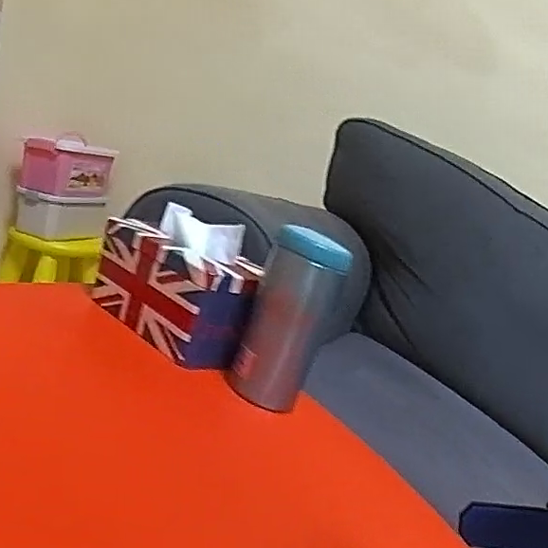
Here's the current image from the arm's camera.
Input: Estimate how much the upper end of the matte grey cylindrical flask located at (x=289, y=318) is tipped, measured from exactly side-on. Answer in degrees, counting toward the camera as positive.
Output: 14
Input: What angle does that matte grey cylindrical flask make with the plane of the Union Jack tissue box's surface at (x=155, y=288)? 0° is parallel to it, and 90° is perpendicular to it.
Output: 1 degree
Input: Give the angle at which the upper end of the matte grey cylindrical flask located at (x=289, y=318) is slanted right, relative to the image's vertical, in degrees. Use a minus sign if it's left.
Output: 20
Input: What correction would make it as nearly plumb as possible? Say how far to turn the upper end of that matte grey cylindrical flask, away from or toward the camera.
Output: turn it 1 degree toward the camera
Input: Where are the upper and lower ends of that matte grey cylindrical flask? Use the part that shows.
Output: (x=318, y=232) and (x=256, y=404)
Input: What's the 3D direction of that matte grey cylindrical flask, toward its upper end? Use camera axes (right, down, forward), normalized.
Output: [0.34, -0.93, -0.17]
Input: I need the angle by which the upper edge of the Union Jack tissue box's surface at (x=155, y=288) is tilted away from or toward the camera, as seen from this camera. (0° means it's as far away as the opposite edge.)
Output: 2 degrees away from the camera
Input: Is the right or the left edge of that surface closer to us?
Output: the right edge
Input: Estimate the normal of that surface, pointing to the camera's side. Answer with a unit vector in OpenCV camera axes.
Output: [-0.64, -0.08, -0.76]
